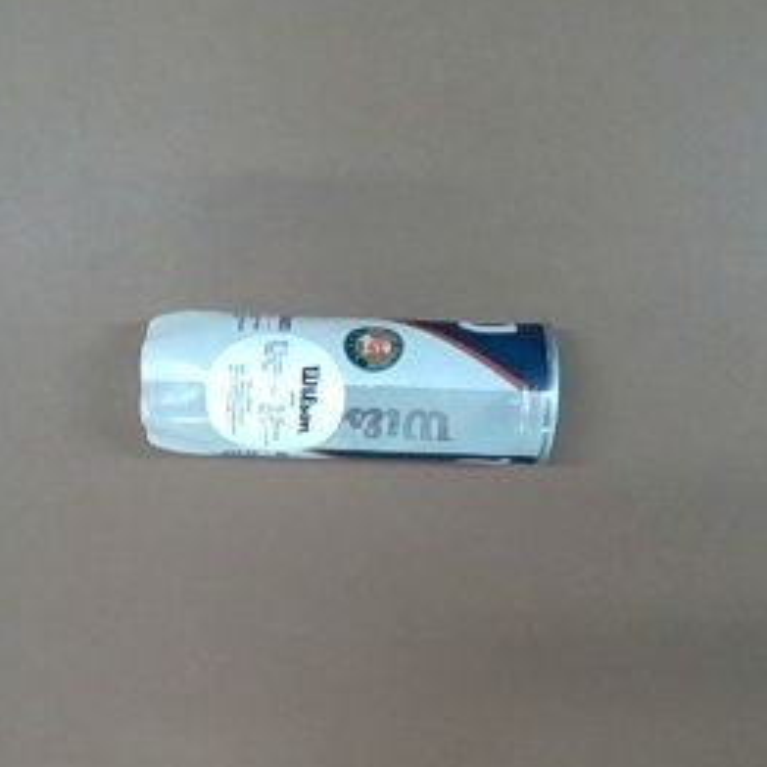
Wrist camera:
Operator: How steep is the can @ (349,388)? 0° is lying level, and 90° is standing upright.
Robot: 1°
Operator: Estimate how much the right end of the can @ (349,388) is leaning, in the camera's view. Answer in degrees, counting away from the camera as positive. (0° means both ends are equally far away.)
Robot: 3
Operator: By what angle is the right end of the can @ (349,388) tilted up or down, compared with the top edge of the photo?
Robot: 1° down
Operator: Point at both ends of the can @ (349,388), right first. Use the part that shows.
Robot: (558,393) and (142,383)
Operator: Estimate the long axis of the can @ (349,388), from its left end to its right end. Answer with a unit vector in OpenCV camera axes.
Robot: [1.00, 0.03, 0.08]
